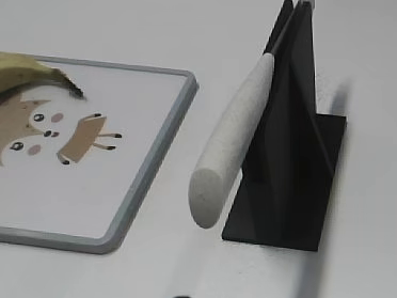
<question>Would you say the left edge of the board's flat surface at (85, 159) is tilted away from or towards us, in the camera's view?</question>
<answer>Away from us.</answer>
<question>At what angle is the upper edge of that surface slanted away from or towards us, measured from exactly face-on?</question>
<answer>Away from us by 46 degrees.</answer>
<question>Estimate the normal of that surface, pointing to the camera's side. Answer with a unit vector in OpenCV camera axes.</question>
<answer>[-0.19, -0.70, -0.69]</answer>
